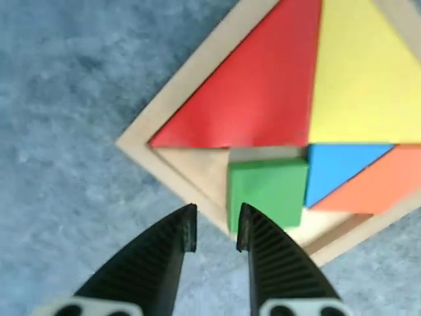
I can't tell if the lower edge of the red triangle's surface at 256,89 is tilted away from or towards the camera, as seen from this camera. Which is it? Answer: away
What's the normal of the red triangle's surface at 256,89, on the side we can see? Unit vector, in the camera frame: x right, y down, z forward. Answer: x=-0.10, y=0.41, z=-0.91
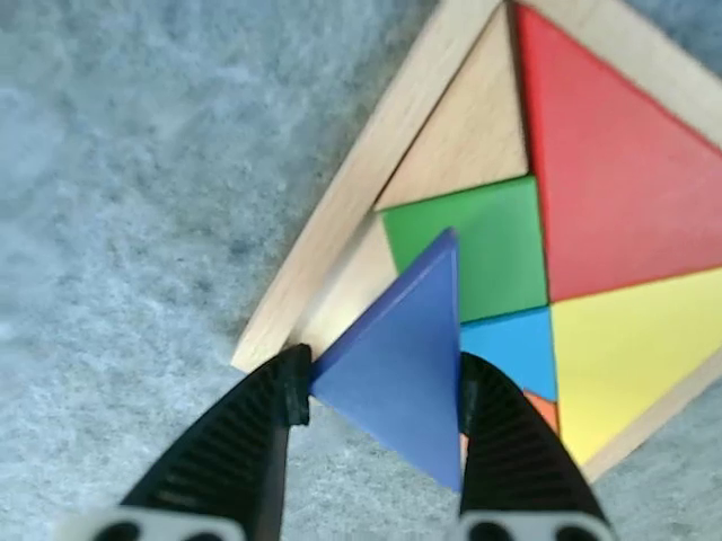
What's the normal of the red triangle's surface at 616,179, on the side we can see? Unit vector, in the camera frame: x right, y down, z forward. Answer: x=0.04, y=0.49, z=-0.87
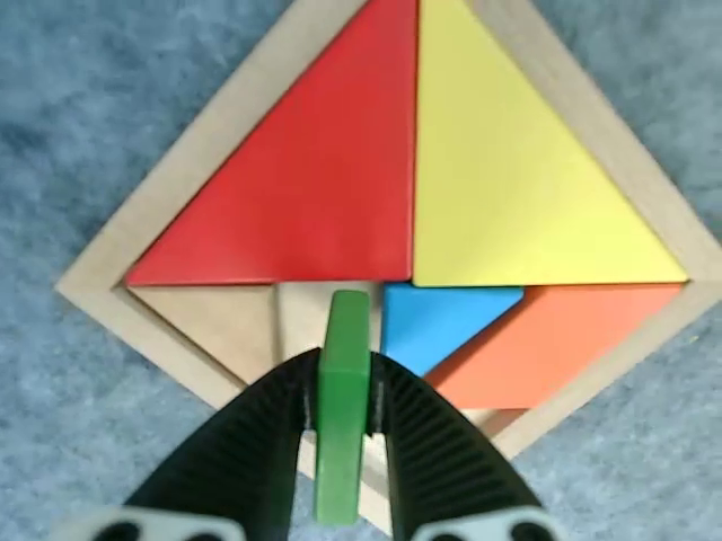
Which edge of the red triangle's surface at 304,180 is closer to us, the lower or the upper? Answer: upper
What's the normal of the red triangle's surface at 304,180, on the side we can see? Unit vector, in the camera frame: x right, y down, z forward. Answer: x=0.00, y=0.33, z=-0.95
